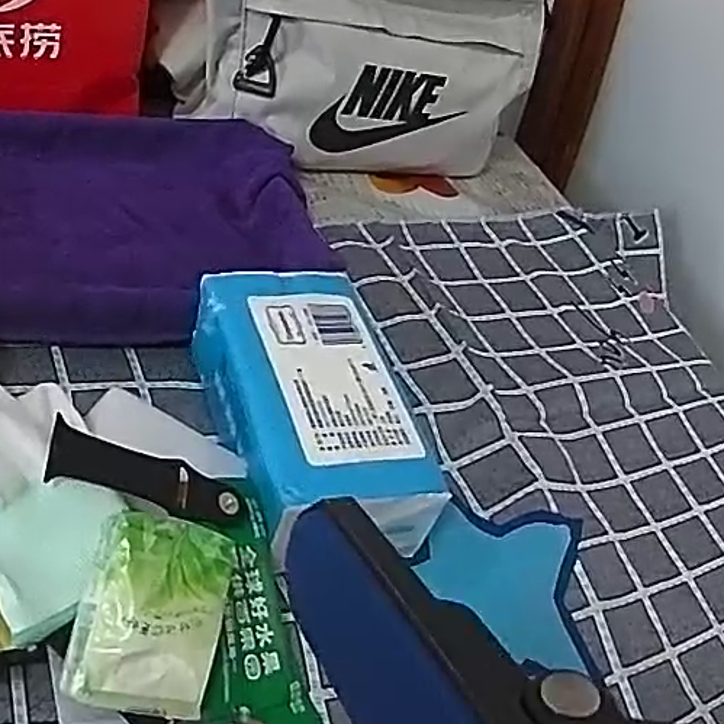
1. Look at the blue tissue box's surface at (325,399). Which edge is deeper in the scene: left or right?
the right edge
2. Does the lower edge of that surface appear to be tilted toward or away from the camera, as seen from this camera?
toward the camera
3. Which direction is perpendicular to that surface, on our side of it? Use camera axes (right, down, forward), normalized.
x=0.31, y=-0.71, z=-0.63
